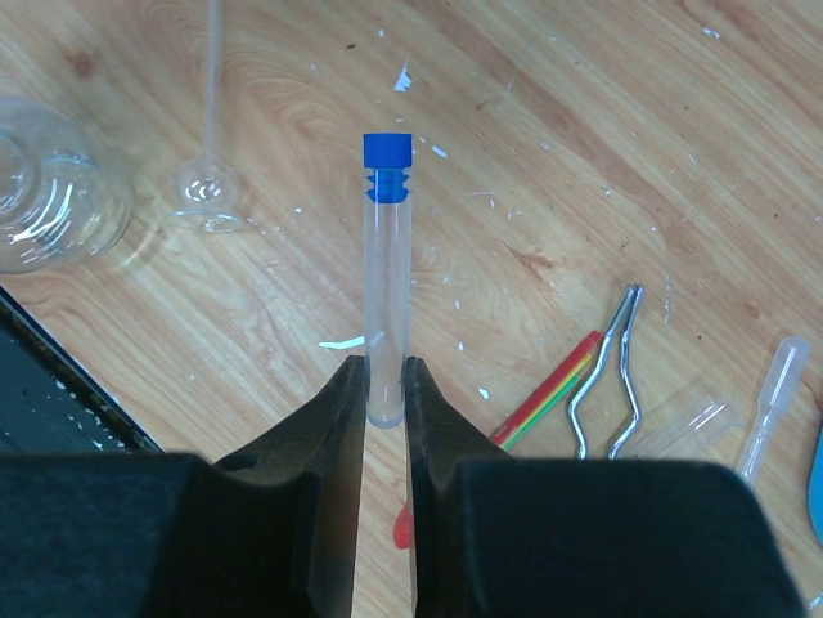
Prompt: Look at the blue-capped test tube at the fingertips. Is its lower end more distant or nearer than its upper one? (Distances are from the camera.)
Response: More distant

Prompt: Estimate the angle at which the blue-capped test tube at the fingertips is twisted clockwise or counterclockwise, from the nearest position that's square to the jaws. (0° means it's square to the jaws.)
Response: 2 deg clockwise

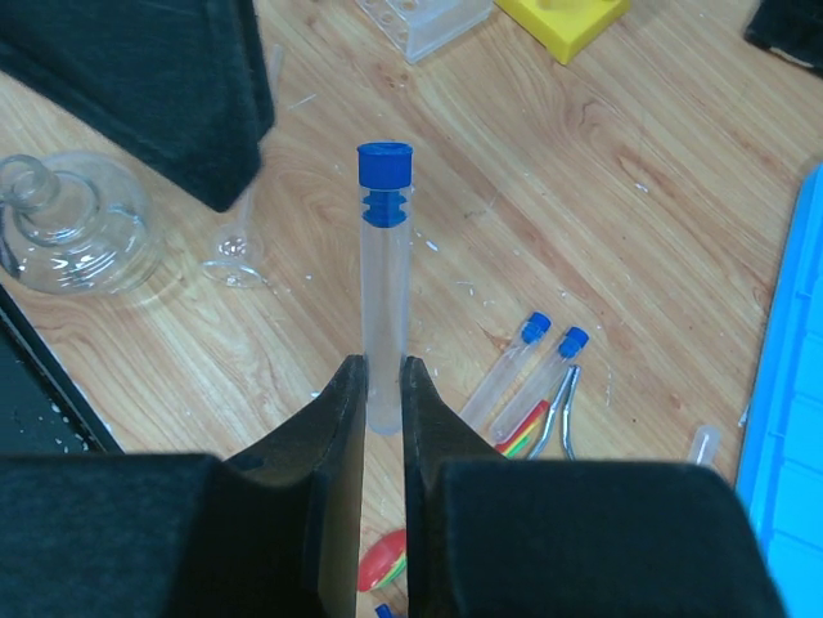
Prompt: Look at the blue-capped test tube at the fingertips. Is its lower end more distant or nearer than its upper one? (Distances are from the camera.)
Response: More distant

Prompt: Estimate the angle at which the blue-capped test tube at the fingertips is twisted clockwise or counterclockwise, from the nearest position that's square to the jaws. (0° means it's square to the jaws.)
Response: 1 deg clockwise

